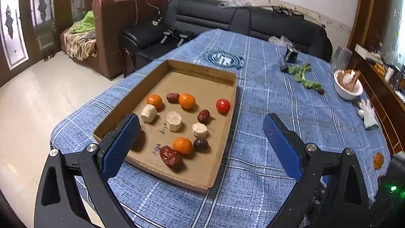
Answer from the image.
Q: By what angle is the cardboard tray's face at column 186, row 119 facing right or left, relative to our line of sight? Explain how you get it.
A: Normal (right, down, forward): [0.11, -0.68, -0.73]
Result: 3 degrees right
